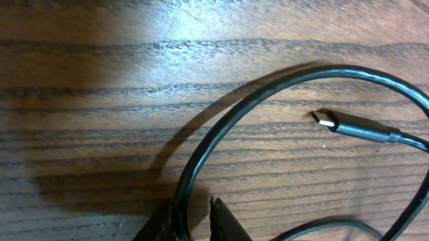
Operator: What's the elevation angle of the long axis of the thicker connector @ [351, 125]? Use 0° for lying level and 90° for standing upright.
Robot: 6°
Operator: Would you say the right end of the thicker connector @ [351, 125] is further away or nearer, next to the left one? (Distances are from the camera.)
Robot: further away
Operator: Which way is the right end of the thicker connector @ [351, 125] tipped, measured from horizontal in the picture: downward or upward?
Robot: down
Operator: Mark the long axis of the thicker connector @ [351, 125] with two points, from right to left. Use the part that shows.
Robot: [400, 138] and [311, 114]
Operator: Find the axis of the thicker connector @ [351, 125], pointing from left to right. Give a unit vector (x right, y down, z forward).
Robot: [0.90, 0.20, 0.38]
